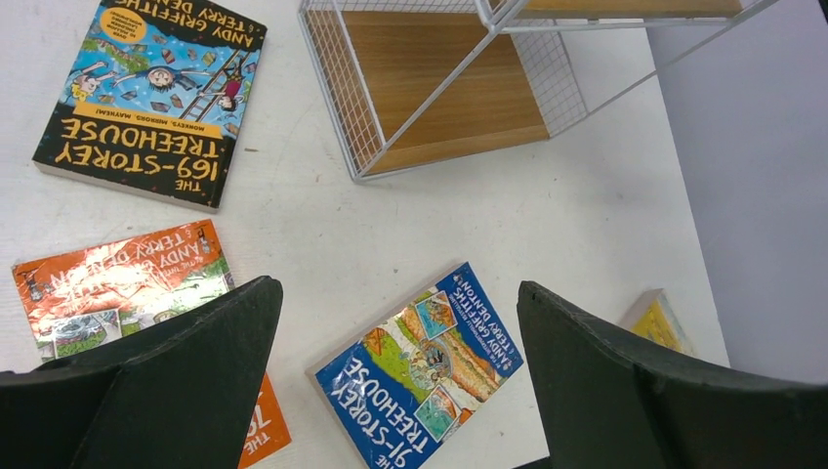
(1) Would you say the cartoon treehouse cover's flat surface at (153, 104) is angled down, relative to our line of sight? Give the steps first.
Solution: Normal (right, down, forward): [0.49, -0.22, -0.84]
Result: nope
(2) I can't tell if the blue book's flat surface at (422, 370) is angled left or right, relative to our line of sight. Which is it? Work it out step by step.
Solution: Normal (right, down, forward): [0.47, -0.22, -0.86]
Result: right
